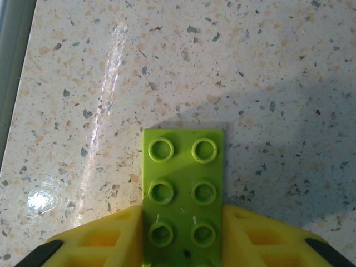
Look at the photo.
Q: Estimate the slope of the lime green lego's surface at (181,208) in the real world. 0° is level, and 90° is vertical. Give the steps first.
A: Normal (right, down, forward): x=-0.08, y=-0.03, z=-1.00
Up: x=0.00, y=0.02, z=-1.00
Result: 5°
